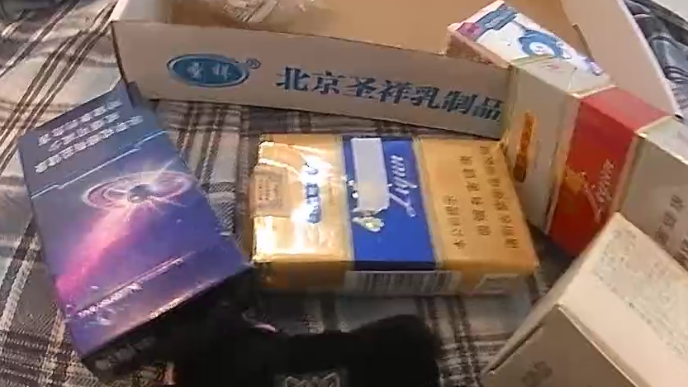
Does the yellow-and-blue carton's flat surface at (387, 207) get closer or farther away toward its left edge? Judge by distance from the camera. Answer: Closer.
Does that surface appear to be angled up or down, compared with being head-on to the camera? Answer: Up.
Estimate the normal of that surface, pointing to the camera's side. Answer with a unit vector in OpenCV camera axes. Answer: [0.12, -0.61, -0.79]
